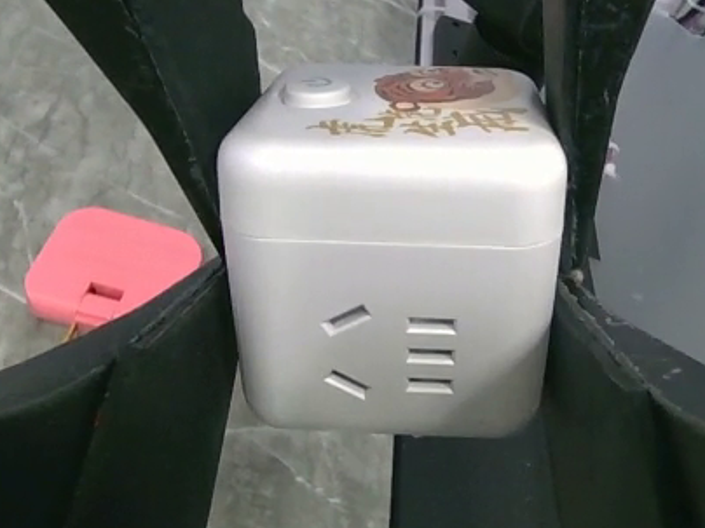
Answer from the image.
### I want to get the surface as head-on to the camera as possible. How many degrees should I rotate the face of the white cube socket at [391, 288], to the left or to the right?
Turn it 5 deg right

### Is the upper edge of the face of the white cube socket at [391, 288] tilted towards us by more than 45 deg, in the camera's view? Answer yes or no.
No

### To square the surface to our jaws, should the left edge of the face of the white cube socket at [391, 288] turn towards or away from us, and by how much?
Turn it 2 deg towards us

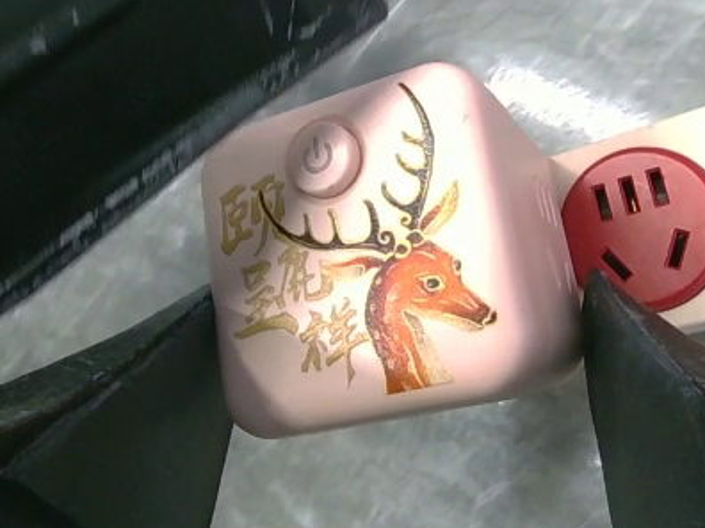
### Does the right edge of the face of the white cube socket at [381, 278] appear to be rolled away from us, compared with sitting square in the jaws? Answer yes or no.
No

